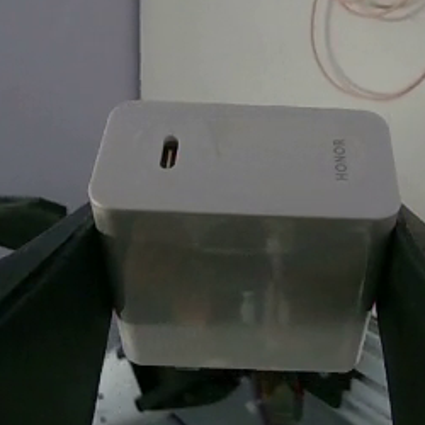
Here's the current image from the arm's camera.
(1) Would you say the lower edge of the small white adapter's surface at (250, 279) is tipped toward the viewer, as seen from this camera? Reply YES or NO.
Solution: NO
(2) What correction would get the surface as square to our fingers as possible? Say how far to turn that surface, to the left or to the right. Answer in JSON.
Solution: {"turn": "right", "degrees": 1}
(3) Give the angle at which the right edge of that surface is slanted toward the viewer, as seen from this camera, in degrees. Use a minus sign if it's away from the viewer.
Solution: 4
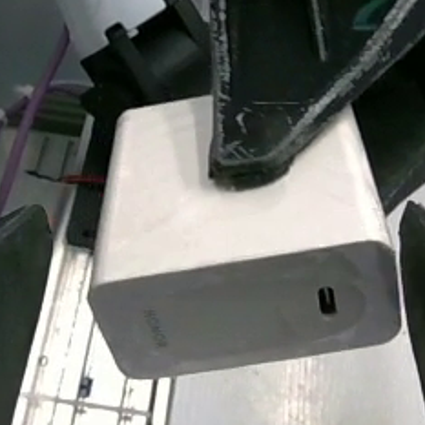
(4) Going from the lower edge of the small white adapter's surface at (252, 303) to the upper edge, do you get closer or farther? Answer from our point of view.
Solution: closer
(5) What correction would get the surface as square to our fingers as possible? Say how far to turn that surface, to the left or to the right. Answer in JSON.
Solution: {"turn": "left", "degrees": 3}
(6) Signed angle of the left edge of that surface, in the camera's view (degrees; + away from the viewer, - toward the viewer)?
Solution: -3
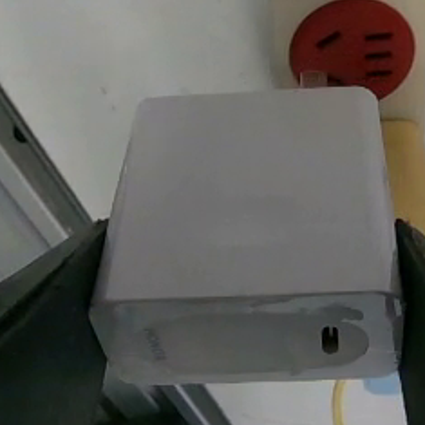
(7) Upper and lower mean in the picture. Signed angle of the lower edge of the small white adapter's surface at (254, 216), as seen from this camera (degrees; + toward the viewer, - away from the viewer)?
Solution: 41
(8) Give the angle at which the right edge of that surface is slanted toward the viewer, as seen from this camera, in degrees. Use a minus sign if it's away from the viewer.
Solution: 7
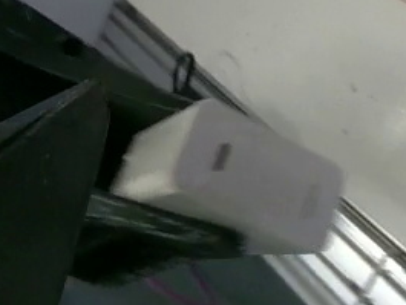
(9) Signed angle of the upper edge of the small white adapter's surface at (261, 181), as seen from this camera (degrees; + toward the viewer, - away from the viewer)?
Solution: 4
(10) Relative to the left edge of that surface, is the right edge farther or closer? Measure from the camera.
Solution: farther
